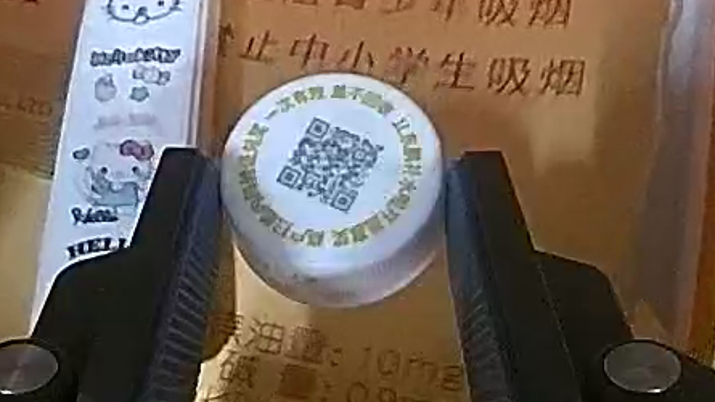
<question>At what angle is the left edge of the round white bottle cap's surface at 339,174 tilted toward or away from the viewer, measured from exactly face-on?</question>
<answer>6° away</answer>
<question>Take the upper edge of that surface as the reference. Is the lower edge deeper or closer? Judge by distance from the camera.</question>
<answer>Closer</answer>
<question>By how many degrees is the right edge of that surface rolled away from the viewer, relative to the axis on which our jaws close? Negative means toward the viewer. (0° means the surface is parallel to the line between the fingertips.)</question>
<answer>-5</answer>
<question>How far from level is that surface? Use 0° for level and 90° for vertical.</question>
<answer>3°</answer>
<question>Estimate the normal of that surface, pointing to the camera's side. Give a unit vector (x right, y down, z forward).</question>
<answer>x=-0.08, y=-0.41, z=-0.91</answer>
